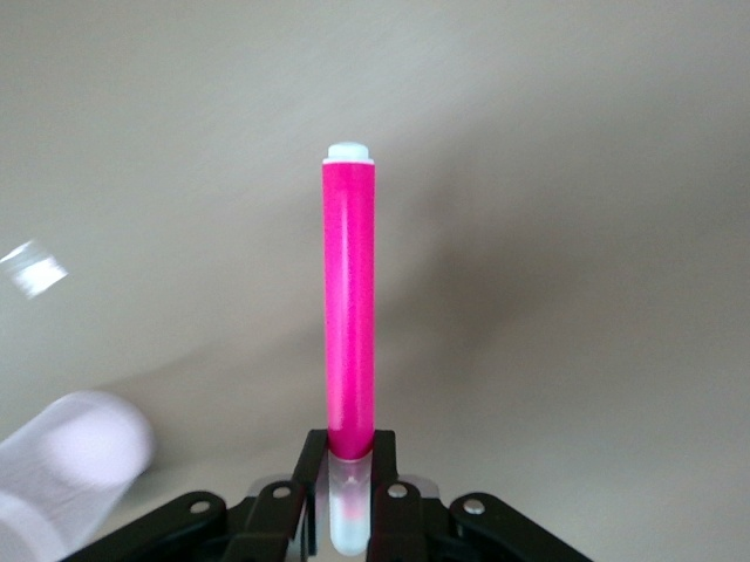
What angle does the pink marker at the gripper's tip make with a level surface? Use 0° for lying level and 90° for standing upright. 10°
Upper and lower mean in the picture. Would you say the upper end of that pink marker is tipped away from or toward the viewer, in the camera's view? Toward
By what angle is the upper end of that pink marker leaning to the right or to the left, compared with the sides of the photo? Left by 1°
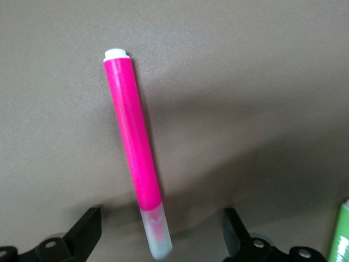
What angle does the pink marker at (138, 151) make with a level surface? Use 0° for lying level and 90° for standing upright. 0°
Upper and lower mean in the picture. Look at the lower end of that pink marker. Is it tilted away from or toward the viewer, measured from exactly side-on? Away
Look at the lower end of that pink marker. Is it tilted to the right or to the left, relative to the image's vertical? Right
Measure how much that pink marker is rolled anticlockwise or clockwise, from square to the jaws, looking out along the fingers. Anticlockwise by 10°
